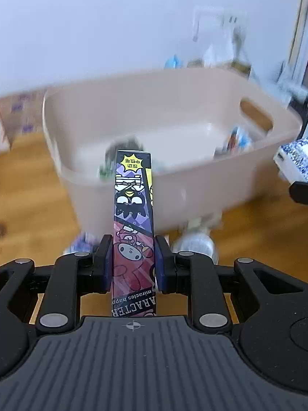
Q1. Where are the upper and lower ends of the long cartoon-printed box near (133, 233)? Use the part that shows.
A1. (134, 149) and (133, 317)

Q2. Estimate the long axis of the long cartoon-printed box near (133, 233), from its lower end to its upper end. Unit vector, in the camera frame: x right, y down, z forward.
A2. (-0.03, -0.91, 0.41)

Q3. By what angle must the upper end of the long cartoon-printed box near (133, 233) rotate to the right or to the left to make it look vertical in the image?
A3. 0 degrees

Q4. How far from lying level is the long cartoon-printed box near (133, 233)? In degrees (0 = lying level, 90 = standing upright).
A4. 15 degrees

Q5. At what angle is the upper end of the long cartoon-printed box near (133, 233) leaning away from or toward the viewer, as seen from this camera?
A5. away by 21 degrees

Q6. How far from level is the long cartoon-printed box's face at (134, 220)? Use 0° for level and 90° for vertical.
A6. 14 degrees

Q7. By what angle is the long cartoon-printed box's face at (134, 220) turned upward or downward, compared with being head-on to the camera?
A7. up by 22 degrees

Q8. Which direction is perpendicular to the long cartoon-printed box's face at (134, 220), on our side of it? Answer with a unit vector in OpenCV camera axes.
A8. (0.13, -0.43, -0.89)

